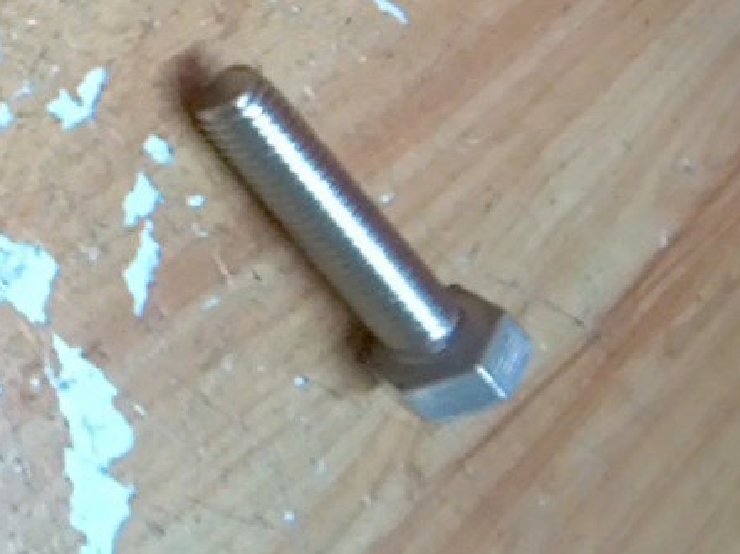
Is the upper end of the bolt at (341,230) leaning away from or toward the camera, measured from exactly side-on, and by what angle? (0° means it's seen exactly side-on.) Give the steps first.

Ends: upper (214,76); lower (488,408)
Axis, lower to upper (right, down, forward): [-0.49, -0.70, -0.52]
Result: 30° toward

